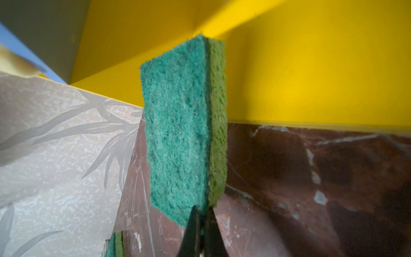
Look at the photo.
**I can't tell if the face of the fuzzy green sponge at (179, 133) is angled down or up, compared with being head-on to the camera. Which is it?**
down

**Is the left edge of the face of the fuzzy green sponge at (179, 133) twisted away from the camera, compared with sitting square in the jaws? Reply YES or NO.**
YES

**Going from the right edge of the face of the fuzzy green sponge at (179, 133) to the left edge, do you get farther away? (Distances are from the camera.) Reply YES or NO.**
YES

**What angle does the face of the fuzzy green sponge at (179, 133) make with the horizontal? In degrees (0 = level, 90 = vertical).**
21 degrees

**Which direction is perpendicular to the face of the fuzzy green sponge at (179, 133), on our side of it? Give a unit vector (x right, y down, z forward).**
(-0.65, 0.09, -0.76)

